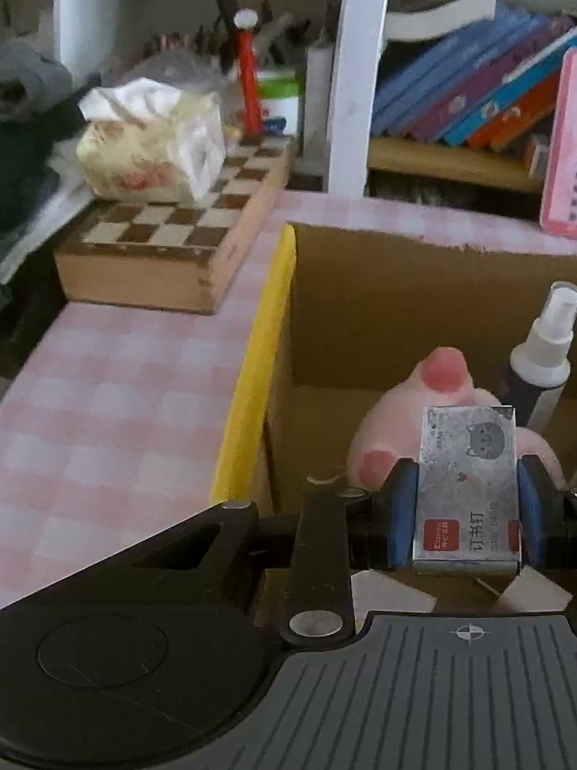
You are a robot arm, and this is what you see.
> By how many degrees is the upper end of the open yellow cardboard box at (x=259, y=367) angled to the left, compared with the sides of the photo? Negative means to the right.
-13
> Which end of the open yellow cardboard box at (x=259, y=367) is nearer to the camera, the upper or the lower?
Lower
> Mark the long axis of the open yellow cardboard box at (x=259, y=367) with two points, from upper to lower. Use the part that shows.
(x=297, y=226) and (x=231, y=509)
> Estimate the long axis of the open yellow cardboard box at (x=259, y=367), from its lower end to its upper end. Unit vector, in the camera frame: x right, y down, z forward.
[0.12, -0.71, 0.70]
